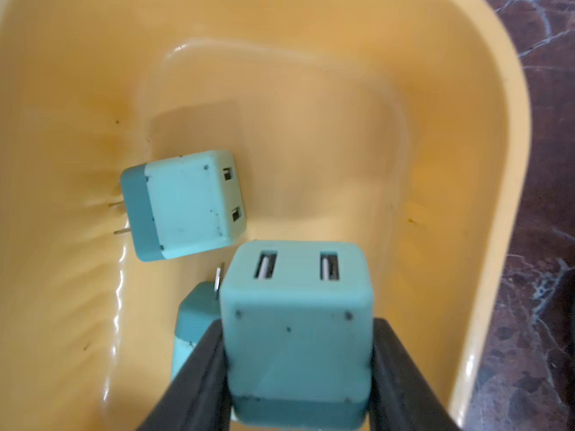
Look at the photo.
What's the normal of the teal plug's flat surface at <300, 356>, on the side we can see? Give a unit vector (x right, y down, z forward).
[-0.12, 0.31, -0.94]
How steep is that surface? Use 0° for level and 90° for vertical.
5°
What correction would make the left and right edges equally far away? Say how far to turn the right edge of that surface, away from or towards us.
turn it away from us by 6°
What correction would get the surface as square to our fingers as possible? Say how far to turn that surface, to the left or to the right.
turn it to the right by 5°
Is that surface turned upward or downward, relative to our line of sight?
downward
